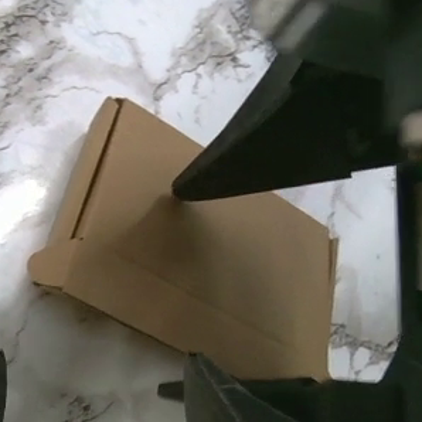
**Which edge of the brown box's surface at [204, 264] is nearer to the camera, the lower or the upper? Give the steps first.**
Normal (right, down, forward): (0.60, -0.38, -0.71)
Result: The lower edge.

